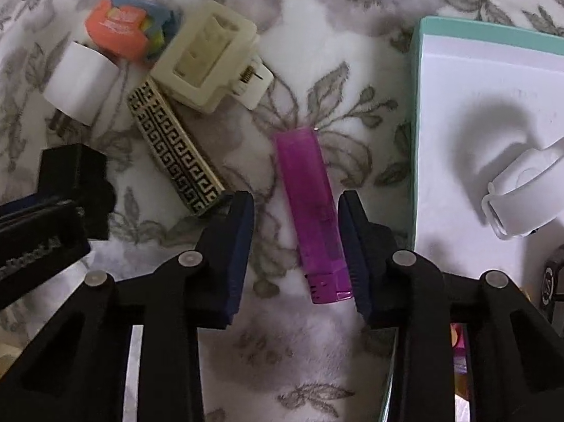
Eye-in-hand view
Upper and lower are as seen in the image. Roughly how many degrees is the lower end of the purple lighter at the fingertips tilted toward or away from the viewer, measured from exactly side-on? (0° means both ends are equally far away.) Toward by 2 degrees
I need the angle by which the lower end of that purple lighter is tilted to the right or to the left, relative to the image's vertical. Right by 13 degrees
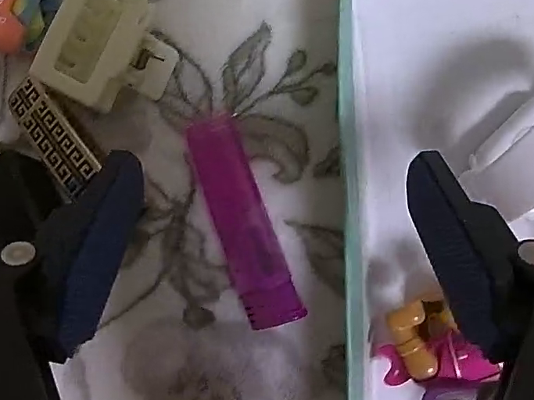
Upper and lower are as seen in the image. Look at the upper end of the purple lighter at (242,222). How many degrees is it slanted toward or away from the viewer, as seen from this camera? Away by 6 degrees
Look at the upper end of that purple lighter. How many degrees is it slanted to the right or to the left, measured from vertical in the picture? Left by 17 degrees
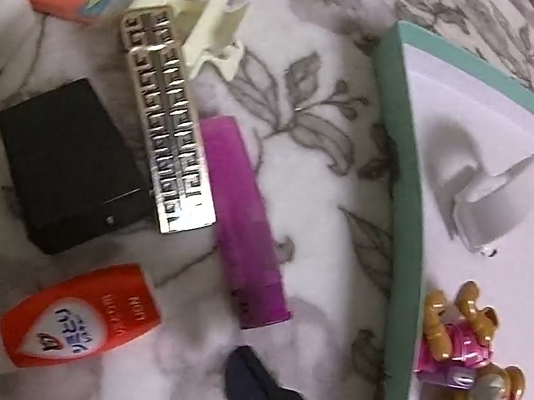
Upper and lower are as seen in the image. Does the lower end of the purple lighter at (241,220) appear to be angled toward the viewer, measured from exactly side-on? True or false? True
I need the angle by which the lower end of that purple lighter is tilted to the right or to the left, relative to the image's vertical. Right by 12 degrees
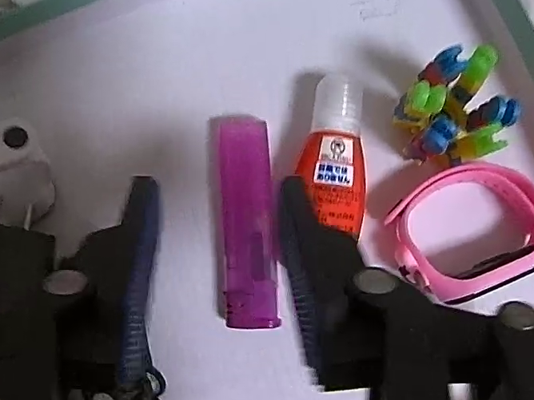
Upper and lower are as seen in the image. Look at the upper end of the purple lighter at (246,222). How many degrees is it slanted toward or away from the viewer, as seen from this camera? Away by 4 degrees
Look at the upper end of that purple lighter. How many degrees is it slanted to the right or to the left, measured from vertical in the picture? Left by 2 degrees
